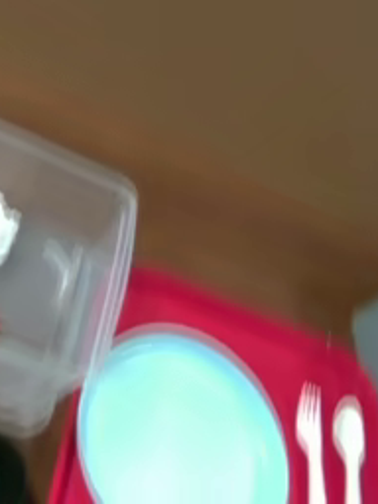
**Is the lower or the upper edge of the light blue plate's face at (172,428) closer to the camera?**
The lower edge.

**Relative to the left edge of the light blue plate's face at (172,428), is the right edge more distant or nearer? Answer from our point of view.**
More distant.

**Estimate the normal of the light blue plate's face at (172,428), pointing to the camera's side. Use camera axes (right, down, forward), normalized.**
(0.46, -0.53, -0.71)

